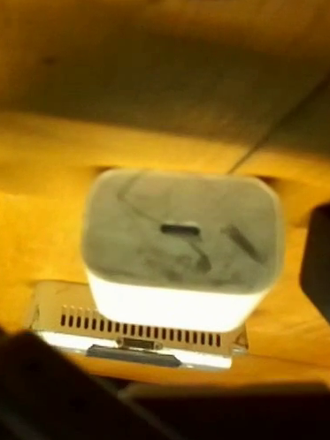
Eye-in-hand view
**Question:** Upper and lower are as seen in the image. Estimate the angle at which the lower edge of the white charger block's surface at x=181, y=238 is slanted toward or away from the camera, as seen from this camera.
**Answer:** toward by 4 degrees

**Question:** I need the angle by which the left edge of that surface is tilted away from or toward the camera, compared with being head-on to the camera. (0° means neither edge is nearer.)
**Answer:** toward by 3 degrees

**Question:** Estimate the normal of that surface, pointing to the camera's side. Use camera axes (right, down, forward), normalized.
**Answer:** [0.02, -0.10, -0.99]

